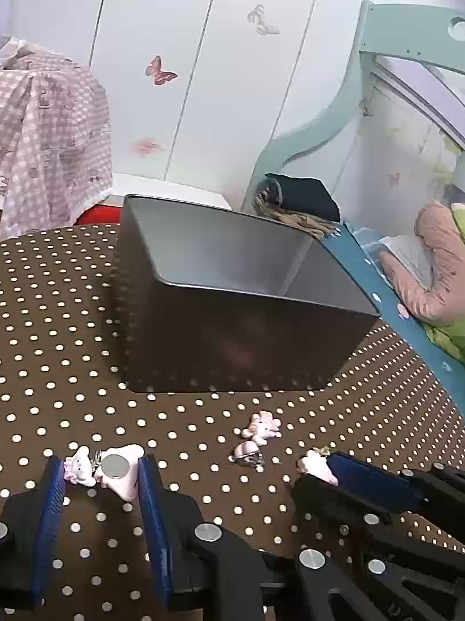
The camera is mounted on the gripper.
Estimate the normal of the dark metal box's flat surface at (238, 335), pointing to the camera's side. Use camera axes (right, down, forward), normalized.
x=0.33, y=0.66, z=-0.67
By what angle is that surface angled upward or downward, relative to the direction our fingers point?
down by 37 deg
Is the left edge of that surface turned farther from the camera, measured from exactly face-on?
no
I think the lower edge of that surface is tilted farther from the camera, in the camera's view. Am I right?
yes
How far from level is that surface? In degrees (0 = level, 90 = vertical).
89 deg
